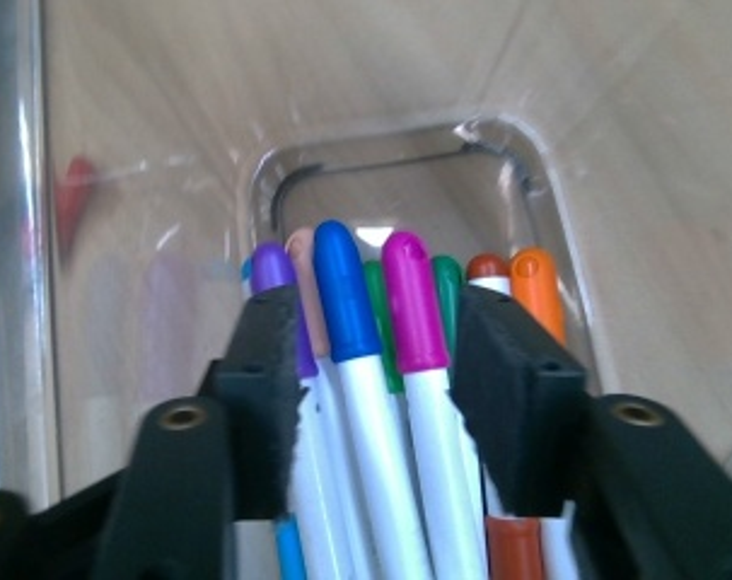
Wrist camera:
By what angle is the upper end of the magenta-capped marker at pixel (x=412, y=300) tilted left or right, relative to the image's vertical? 11 degrees left.
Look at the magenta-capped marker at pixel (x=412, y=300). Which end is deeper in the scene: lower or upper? Upper.
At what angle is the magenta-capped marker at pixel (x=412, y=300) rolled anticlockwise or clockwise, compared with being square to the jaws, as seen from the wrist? 11 degrees anticlockwise.
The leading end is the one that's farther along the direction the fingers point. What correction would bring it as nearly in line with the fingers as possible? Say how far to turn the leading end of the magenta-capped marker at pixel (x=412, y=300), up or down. Turn it 60 degrees down.
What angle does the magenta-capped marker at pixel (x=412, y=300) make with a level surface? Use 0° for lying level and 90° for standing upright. 2 degrees.
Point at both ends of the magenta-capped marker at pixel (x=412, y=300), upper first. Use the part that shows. (x=399, y=232) and (x=426, y=370)
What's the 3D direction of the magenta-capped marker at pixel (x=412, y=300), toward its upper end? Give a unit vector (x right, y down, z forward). (-0.17, -0.96, 0.20)
